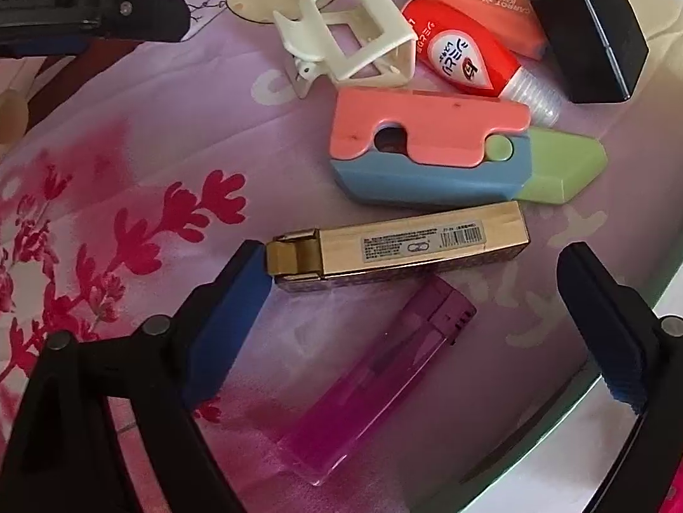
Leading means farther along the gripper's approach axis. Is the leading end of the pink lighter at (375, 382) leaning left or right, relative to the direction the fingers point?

Right

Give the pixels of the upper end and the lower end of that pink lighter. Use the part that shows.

(453, 287) and (292, 470)

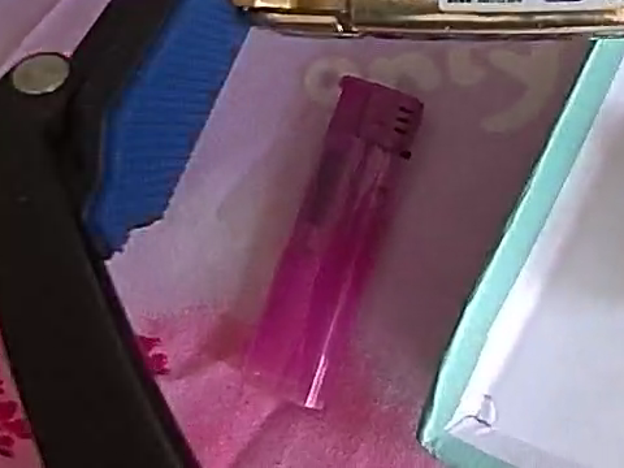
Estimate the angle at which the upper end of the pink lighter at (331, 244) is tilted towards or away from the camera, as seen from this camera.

Towards the camera by 5°

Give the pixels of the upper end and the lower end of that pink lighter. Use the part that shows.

(385, 86) and (278, 398)

